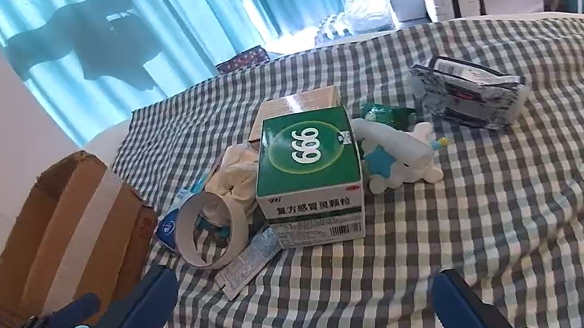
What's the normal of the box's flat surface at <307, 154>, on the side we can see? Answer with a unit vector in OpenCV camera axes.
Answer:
x=-0.20, y=-0.67, z=-0.72
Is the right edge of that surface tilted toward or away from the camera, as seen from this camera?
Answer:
Toward.
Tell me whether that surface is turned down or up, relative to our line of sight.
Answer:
Up.
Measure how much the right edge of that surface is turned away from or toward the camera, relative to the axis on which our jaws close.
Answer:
10 deg toward.
